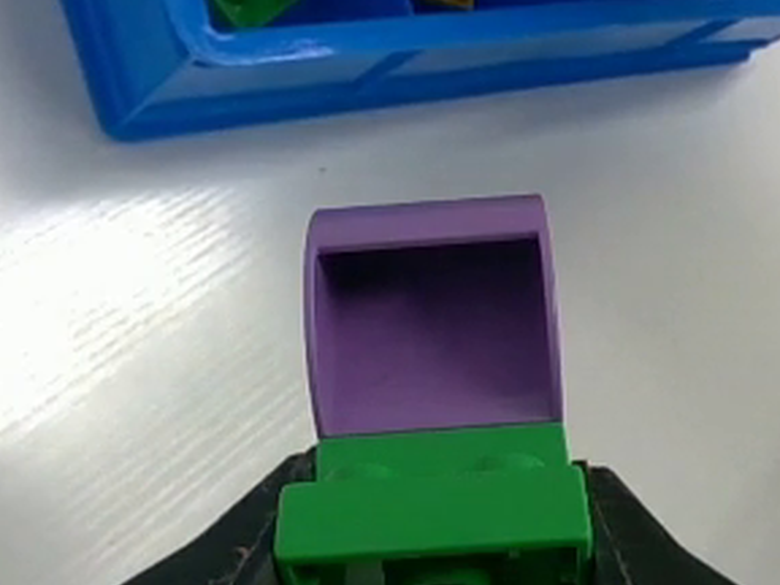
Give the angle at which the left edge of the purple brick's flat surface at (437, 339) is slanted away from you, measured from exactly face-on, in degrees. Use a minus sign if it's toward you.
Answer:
2
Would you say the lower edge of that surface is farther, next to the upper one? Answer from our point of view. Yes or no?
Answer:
no
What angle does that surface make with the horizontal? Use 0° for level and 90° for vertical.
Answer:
37 degrees
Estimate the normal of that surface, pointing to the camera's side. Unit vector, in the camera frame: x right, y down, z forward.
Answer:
[-0.08, -0.40, -0.91]
